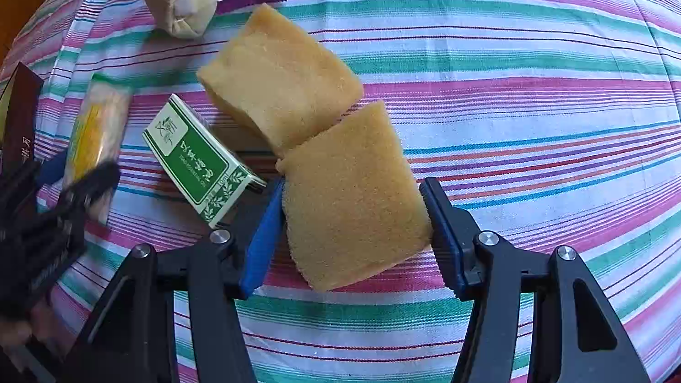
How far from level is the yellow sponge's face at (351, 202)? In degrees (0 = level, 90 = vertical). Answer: 5 deg
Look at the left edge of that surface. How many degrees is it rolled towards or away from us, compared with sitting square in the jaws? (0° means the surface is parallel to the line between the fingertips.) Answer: away from us by 8 deg
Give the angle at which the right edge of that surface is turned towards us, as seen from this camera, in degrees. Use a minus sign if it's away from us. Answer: 8
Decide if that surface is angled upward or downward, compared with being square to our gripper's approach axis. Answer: upward
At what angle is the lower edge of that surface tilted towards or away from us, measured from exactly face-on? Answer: towards us by 5 deg
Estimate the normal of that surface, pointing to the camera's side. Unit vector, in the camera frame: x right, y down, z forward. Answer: (-0.18, -0.12, -0.98)
